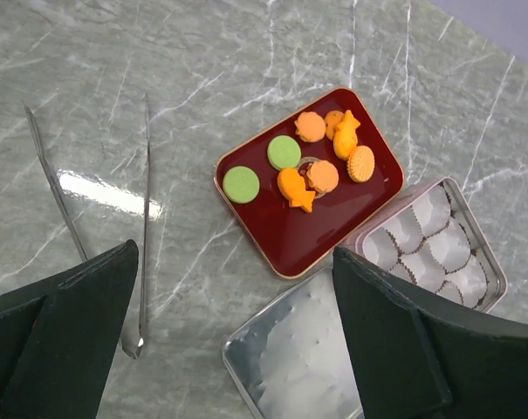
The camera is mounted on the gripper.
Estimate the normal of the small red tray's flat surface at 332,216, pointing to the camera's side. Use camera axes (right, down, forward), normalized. (0.34, -0.12, -0.93)
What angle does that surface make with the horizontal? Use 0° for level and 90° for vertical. 1 degree.
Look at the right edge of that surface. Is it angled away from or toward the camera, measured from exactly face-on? Away.
